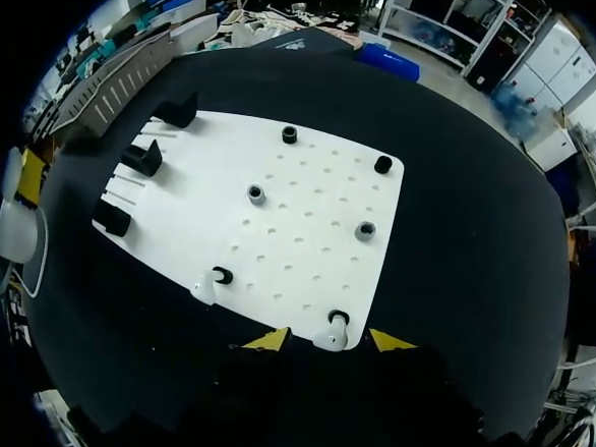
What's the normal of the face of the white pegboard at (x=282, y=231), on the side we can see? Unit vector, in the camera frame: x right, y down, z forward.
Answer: x=-0.03, y=-0.33, z=-0.94
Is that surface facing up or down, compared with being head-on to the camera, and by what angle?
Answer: up by 17°
